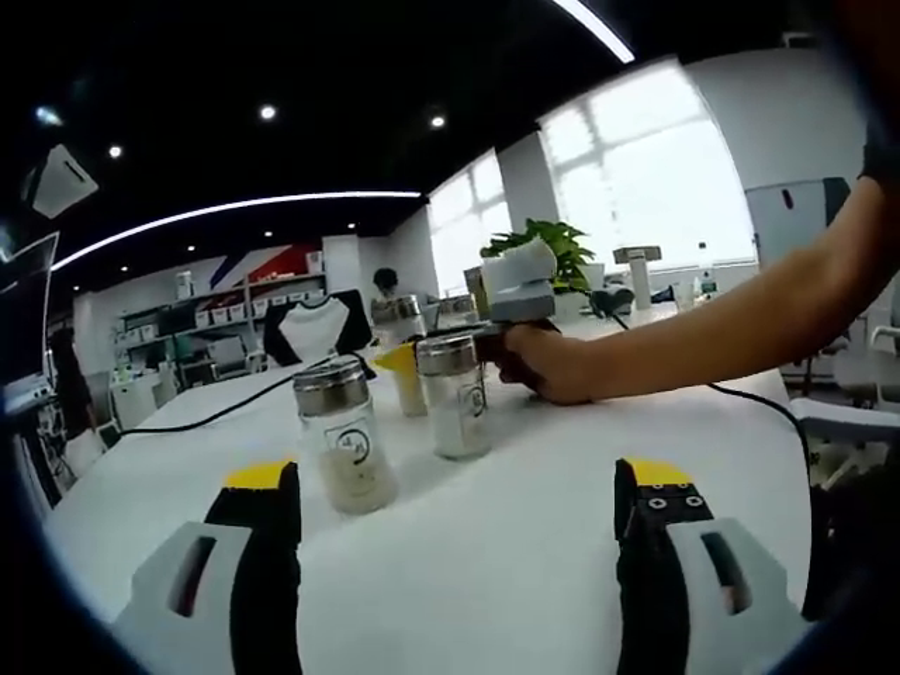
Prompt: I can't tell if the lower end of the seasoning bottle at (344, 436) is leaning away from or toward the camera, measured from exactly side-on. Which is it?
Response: Away

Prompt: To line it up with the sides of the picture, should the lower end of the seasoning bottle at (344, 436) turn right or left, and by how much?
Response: Turn it left by 16 deg

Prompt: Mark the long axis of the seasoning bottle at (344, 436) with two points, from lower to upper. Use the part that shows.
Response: (369, 511) and (325, 360)

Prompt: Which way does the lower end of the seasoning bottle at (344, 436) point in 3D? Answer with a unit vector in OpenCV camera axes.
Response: x=0.16, y=0.98, z=0.09

